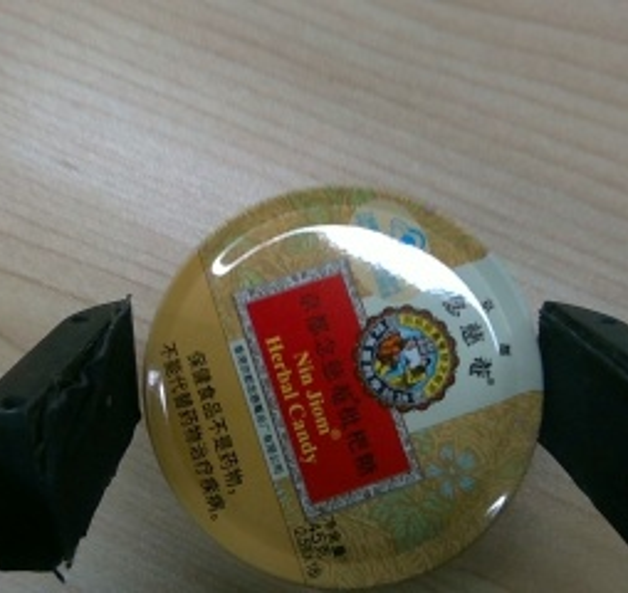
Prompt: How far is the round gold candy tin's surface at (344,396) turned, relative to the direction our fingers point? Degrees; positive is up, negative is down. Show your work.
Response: Normal (right, down, forward): [0.04, -0.08, -1.00]
Fingers: [-0.05, -0.31, 0.95]
Result: 23

